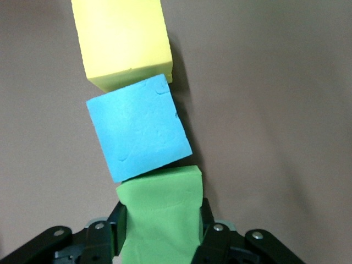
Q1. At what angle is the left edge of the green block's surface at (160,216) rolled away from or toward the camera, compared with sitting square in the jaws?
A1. 2° toward

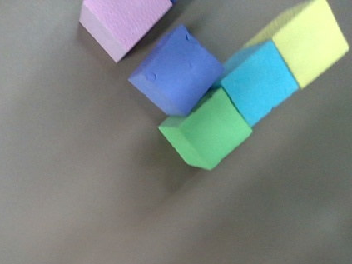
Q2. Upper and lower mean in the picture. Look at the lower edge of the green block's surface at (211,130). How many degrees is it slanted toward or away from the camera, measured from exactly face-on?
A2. 4° away

